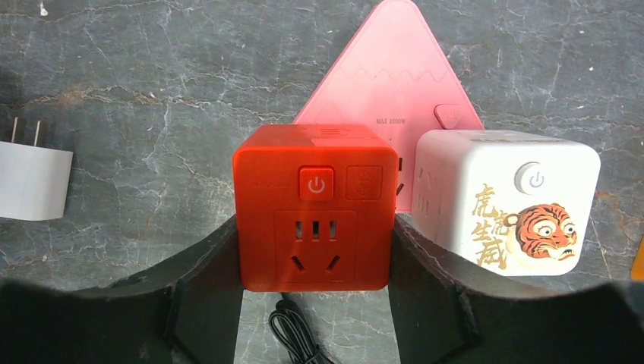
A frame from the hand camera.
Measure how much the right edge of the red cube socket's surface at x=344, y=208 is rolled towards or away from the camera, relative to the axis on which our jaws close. away by 3 degrees
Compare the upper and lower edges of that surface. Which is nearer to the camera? upper
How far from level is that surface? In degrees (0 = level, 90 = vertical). 13 degrees
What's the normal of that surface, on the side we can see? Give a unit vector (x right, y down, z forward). x=0.05, y=0.23, z=-0.97
